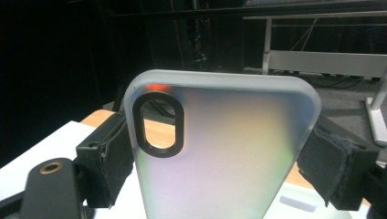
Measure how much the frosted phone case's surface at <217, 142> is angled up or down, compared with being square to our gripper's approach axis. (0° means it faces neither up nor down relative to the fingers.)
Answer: Down by 15 degrees
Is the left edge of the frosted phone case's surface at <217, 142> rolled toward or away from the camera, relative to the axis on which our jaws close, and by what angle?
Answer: Away by 1 degree
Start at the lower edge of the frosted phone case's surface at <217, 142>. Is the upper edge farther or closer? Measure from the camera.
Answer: Closer
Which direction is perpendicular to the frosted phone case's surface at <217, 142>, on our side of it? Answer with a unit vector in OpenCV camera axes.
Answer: [-0.02, 0.54, -0.84]
